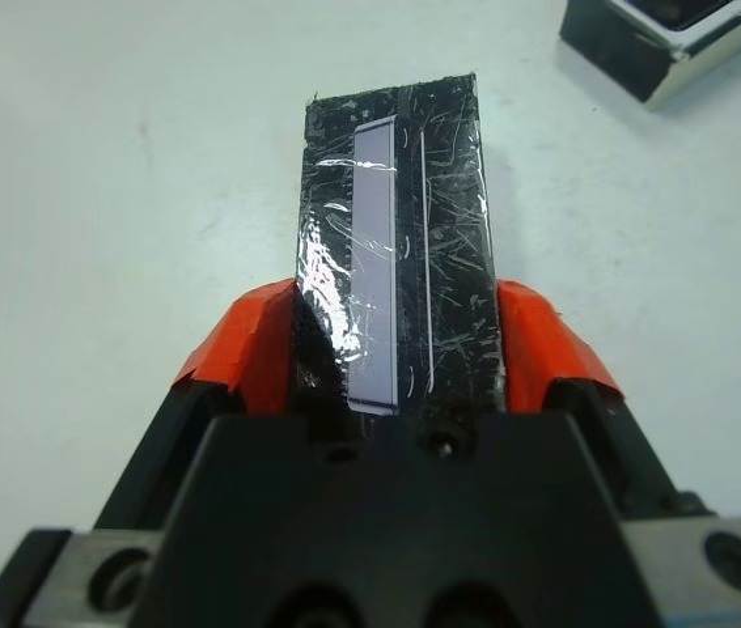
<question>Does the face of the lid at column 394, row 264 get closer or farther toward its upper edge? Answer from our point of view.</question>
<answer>Farther</answer>
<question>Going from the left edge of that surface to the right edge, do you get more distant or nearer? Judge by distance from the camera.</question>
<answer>Nearer</answer>
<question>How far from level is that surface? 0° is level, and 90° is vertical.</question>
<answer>2 degrees</answer>
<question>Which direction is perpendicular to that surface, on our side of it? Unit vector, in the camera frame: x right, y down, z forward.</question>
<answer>(-0.22, -0.32, -0.92)</answer>
